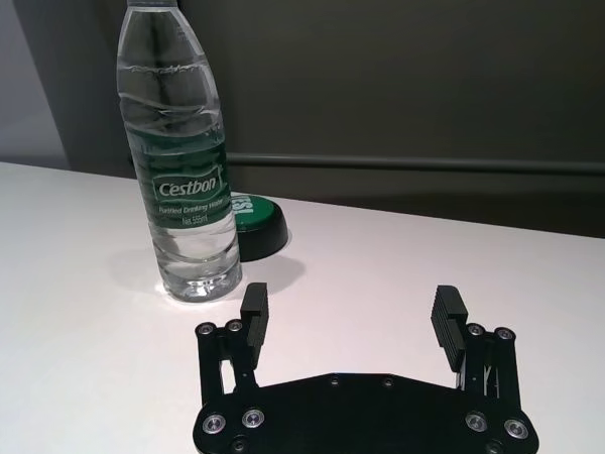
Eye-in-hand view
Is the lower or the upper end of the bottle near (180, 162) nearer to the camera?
the upper end
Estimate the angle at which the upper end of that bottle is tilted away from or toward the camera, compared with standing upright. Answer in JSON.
{"direction": "away", "degrees": 1}
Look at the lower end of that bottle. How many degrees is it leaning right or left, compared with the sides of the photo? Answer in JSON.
{"direction": "right", "degrees": 11}
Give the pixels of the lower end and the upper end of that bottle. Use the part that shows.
(208, 299) and (148, 0)
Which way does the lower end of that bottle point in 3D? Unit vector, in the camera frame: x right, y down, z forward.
(0.05, 0.89, 0.45)
